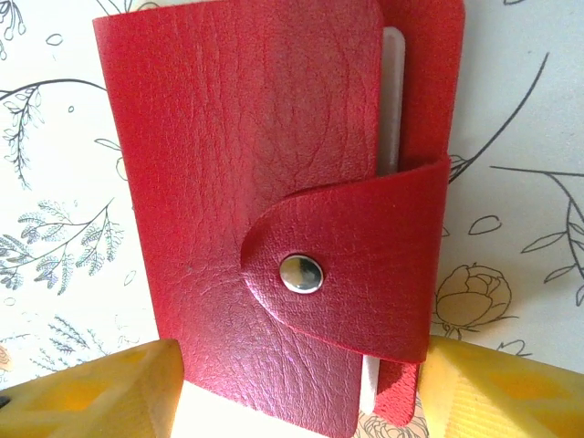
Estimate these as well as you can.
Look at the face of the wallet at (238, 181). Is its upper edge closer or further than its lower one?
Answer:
closer
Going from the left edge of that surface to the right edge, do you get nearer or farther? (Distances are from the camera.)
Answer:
nearer
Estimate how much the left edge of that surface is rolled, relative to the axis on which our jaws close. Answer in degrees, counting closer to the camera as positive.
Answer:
-23
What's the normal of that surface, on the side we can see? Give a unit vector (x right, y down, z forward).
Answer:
[-0.38, 0.37, -0.85]
